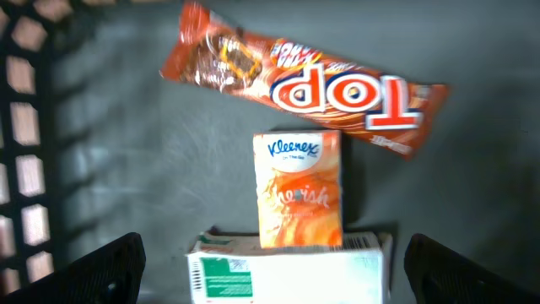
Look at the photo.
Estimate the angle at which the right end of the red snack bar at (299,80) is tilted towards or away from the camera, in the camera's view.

towards the camera by 4 degrees

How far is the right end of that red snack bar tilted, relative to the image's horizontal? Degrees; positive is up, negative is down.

-19

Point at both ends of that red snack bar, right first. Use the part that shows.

(432,125) and (168,36)

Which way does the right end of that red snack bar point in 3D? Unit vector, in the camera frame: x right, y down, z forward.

x=0.94, y=0.34, z=-0.07

